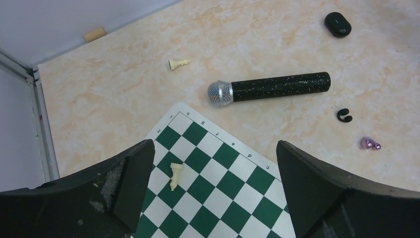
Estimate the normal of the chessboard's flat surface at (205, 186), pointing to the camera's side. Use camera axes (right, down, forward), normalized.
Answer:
x=-0.11, y=-0.39, z=-0.91
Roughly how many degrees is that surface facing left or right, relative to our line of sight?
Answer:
7° left
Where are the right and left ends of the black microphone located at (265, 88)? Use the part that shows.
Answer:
(330, 80) and (207, 95)
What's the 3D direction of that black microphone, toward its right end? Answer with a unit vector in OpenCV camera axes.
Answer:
x=0.99, y=-0.12, z=0.01
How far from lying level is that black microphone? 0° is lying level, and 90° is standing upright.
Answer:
4°
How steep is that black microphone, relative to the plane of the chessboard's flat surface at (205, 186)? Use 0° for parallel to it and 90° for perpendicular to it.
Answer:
4°
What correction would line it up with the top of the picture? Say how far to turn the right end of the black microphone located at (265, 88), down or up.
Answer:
turn it 7° down
